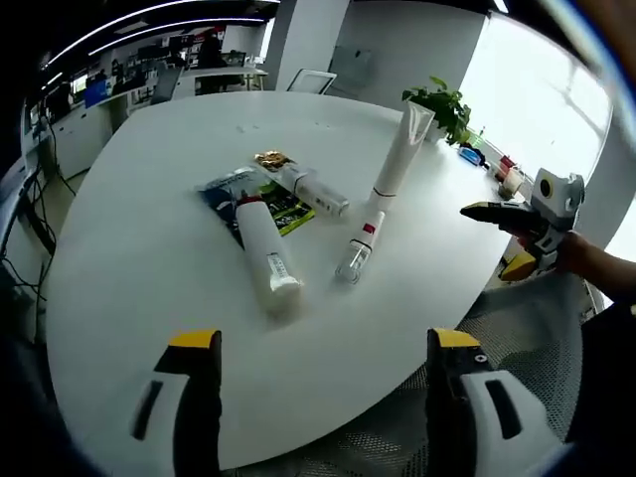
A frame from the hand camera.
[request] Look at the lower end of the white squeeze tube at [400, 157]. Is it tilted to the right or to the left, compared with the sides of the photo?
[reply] Left.
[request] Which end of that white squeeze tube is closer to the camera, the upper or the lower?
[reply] Upper.
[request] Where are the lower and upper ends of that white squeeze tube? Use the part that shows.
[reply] [375, 207] and [423, 107]
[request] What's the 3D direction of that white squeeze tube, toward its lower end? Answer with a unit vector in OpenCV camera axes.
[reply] (-0.24, 0.68, 0.69)
